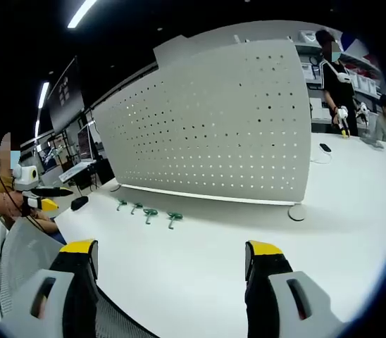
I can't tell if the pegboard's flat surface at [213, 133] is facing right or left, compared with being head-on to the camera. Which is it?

Left.

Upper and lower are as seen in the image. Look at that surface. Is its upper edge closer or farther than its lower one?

Closer.

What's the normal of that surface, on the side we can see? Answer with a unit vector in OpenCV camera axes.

[-0.43, 0.43, -0.79]

